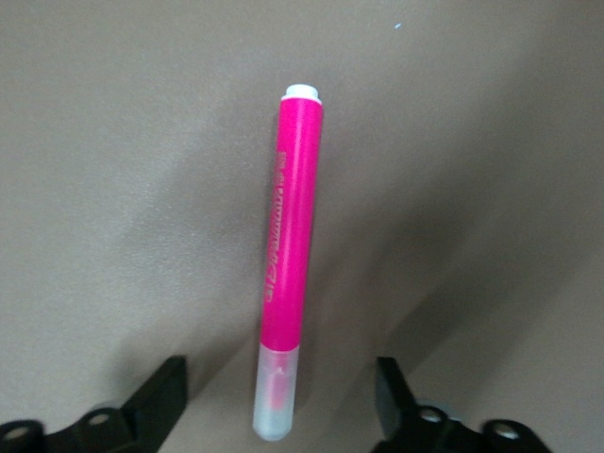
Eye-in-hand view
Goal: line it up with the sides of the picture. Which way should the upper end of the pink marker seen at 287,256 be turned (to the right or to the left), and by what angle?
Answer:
turn it 5° left
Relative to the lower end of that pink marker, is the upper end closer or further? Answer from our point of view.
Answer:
closer
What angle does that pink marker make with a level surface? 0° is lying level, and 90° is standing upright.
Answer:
2°
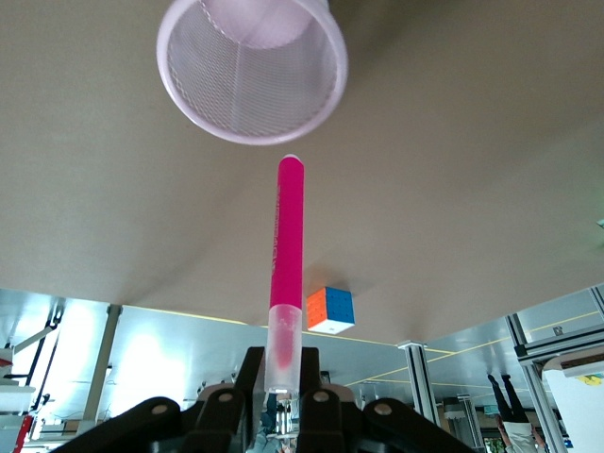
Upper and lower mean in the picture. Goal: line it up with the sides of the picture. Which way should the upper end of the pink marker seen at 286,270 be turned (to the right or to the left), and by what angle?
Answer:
turn it 2° left
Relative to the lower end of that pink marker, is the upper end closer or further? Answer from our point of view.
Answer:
further
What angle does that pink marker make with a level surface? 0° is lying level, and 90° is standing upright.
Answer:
85°
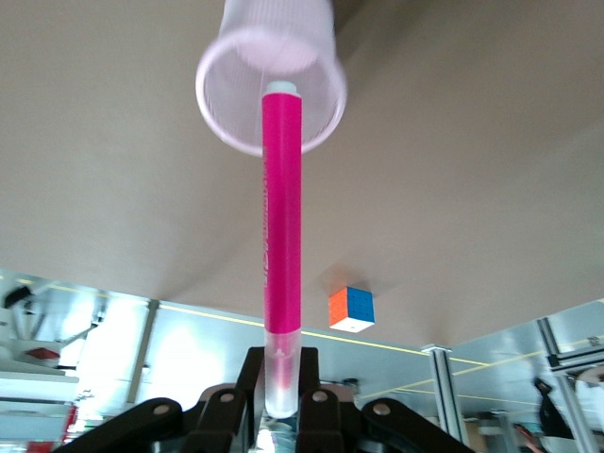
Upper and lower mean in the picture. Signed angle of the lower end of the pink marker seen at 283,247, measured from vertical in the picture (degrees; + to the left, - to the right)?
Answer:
0
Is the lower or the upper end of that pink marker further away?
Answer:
lower
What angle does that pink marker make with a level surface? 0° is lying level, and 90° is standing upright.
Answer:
40°
